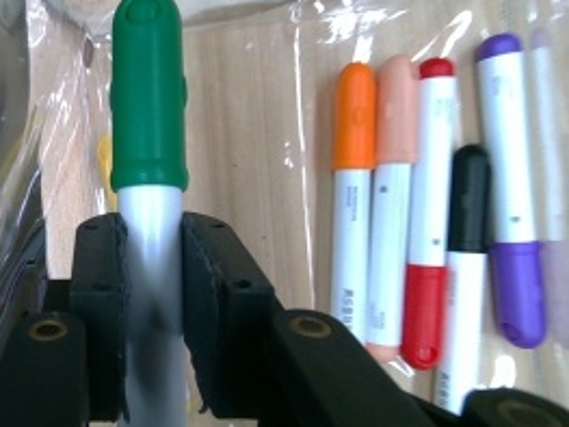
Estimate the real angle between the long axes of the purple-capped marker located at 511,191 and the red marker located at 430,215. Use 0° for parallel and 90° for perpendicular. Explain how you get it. Ends: upper 498,35; lower 525,347
Axis, lower to upper (right, down, forward): [-0.09, -1.00, -0.03]
Other ends: upper 440,58; lower 420,369
Other axis, lower to upper: [0.05, -1.00, -0.01]
Result: 8 deg
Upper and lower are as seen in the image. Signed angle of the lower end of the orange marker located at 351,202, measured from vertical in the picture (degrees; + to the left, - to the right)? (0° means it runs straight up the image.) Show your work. Ends: lower 345,337; upper 356,63
Result: 2
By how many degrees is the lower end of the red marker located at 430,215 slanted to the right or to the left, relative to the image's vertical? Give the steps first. Ends: lower 420,369; upper 440,58
Result: Left by 4 deg
